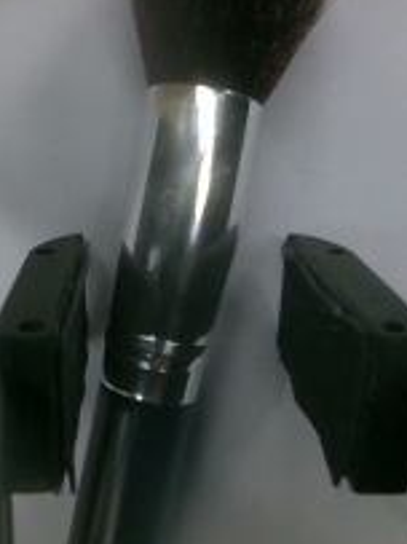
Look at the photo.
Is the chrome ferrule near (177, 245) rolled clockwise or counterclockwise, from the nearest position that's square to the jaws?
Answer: Clockwise
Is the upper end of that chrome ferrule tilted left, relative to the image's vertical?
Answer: No
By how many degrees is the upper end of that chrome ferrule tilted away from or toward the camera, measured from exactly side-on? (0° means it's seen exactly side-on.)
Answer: Toward by 2°
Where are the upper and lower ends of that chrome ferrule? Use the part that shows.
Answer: (209, 87) and (144, 402)
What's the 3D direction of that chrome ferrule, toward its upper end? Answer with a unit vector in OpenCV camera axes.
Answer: (0.21, -0.98, -0.07)
